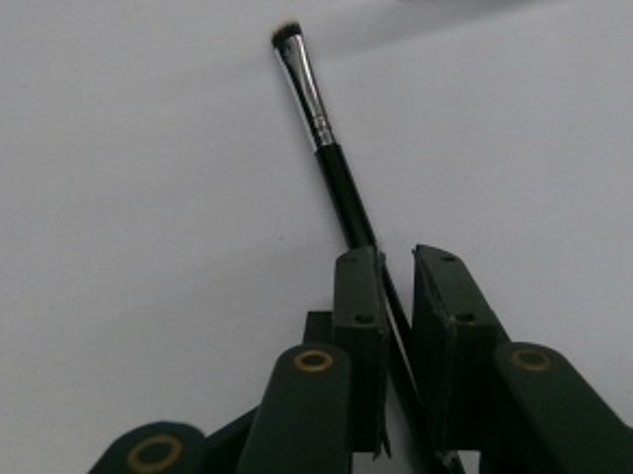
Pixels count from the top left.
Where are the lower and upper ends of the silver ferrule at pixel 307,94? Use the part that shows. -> 325,146 and 287,38
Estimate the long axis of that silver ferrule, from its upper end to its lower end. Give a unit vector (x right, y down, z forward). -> x=0.27, y=0.86, z=-0.44
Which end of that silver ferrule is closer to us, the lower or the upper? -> The lower end.
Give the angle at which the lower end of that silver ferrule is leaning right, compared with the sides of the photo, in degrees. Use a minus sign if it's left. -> 20
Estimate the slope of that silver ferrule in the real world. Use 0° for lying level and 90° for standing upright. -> 1 deg.
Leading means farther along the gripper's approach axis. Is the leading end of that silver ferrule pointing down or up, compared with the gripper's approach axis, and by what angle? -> 49 deg up.
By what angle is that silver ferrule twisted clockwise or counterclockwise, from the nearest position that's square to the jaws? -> 22 deg counterclockwise.
